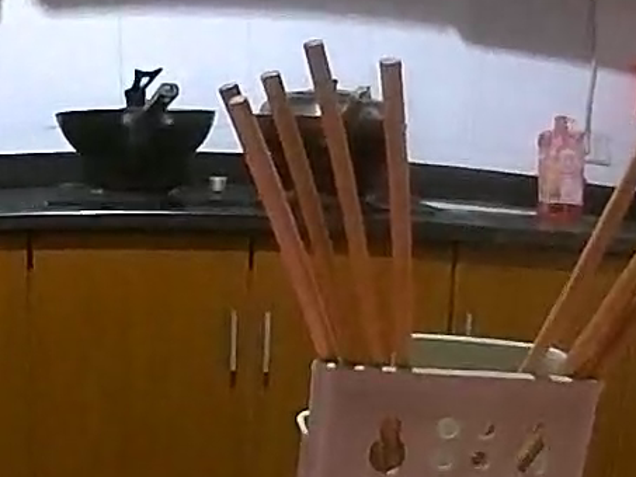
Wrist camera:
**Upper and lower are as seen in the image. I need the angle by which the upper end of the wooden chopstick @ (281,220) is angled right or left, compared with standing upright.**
21 deg left.

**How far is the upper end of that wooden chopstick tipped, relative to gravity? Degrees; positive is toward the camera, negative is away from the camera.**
23

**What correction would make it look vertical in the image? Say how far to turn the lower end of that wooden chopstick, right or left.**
Turn it 20 deg left.

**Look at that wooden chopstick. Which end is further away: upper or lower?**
Lower.

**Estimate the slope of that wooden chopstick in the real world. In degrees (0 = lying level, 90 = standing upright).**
60 deg.

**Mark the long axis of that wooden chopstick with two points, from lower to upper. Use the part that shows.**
(328,358) and (230,84)

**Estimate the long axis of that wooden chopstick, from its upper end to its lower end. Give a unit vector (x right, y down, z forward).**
(0.27, 0.85, 0.45)

